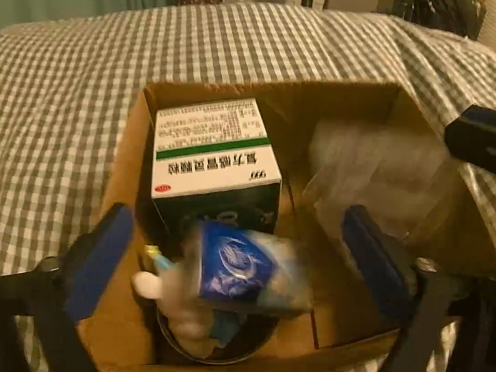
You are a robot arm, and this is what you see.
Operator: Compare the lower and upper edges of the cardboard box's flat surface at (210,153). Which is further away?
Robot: the upper edge
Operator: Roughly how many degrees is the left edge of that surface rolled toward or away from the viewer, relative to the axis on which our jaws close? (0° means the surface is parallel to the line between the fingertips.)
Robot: away from the viewer by 2°
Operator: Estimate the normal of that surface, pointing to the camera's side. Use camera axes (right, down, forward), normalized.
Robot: x=0.01, y=-0.56, z=-0.83
